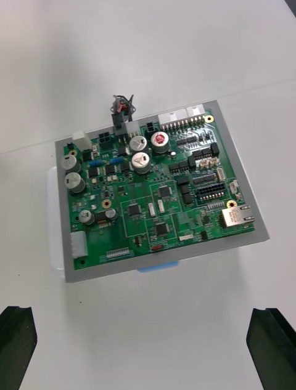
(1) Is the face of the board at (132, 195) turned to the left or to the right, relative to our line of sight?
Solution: Left.
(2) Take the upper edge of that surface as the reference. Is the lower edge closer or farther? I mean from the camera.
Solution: Closer.
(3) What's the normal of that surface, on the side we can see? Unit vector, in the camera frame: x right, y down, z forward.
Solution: [-0.14, -0.33, -0.94]
